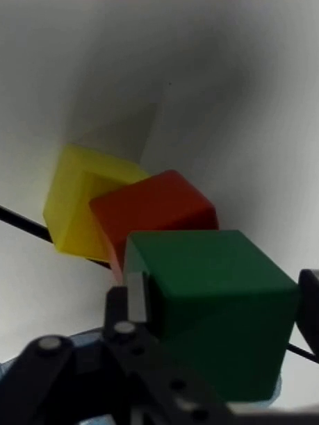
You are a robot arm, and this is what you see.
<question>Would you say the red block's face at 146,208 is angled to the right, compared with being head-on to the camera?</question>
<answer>no</answer>
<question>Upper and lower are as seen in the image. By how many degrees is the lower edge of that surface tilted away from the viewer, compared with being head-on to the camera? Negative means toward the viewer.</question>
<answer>-57</answer>
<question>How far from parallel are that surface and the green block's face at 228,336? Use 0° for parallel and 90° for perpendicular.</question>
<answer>82 degrees</answer>
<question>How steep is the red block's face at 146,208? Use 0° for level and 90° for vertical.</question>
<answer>88 degrees</answer>
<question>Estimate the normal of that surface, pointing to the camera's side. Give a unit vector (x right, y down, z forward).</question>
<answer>x=-0.25, y=-0.80, z=-0.54</answer>
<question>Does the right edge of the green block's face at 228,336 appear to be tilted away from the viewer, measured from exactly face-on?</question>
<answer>yes</answer>
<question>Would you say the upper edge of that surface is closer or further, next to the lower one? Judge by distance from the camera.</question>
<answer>closer</answer>
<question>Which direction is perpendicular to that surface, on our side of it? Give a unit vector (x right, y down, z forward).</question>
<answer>x=0.23, y=0.36, z=-0.90</answer>
